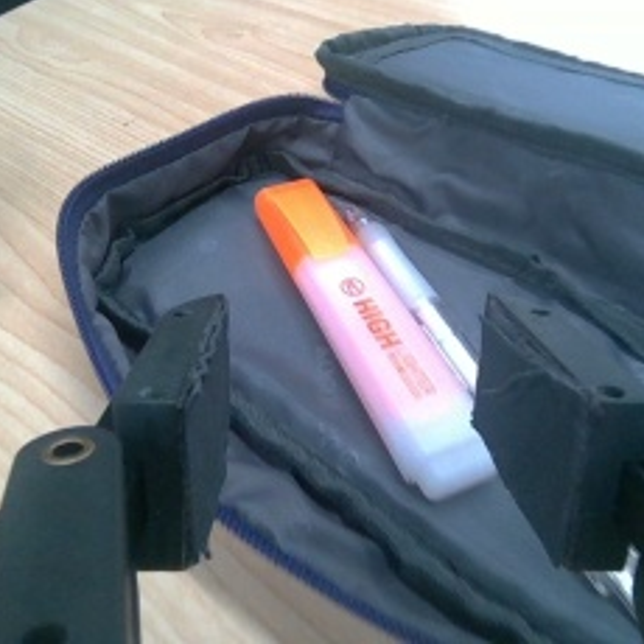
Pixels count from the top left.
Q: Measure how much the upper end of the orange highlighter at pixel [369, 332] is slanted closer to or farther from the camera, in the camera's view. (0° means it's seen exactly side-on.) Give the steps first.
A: Ends: upper [274, 182]; lower [469, 490]
Axis, lower to upper (right, down, forward): (-0.40, -0.70, 0.59)
Result: farther by 36 degrees
